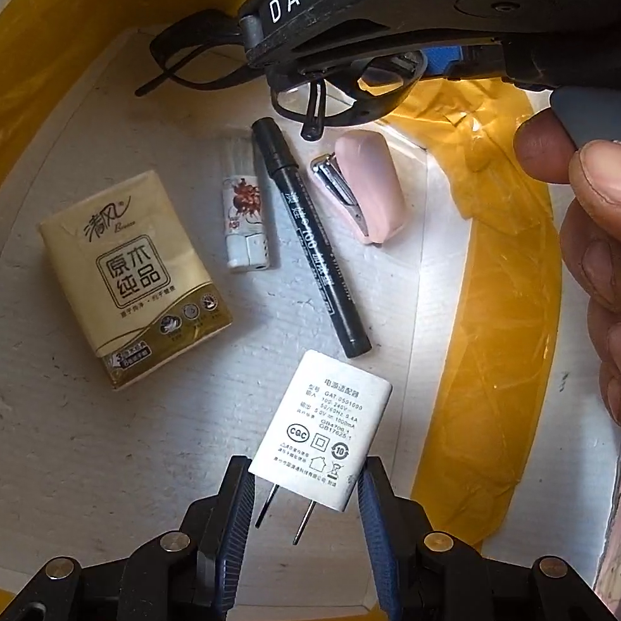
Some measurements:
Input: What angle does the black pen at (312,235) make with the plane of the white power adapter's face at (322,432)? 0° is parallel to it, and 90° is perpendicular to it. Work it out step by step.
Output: Ends: upper (261,118); lower (358,356)
Axis, lower to upper (right, down, forward): (-0.36, -0.93, 0.03)
Other normal: (0.01, -0.42, -0.91)
Result: 21°
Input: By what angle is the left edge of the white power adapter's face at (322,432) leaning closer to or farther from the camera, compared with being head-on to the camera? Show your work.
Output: Normal (right, down, forward): (0.01, -0.42, -0.91)
Result: closer by 3°
